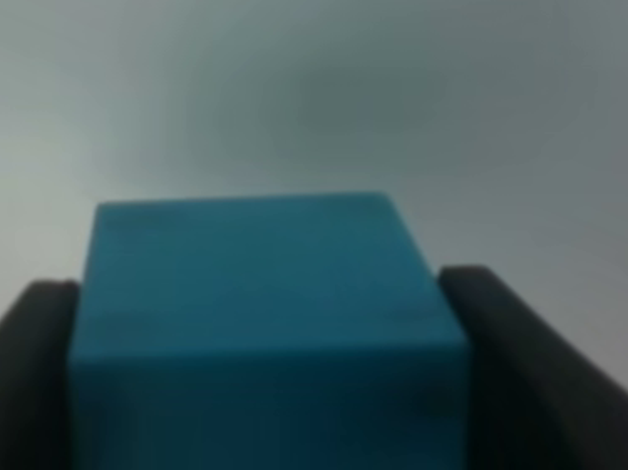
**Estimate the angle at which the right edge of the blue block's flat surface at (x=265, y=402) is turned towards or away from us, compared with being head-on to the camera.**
away from us by 7 deg

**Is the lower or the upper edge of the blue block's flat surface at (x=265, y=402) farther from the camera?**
the lower edge

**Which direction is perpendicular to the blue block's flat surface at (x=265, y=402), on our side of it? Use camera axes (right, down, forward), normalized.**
(0.15, 0.33, -0.93)

